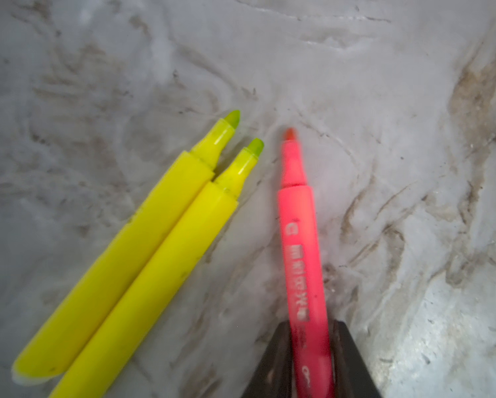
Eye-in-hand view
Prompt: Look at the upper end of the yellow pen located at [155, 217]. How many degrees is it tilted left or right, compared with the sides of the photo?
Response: 38 degrees right

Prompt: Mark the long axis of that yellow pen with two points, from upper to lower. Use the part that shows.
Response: [239, 111] and [22, 384]

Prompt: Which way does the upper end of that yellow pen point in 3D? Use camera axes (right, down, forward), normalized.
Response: x=0.61, y=-0.79, z=0.01

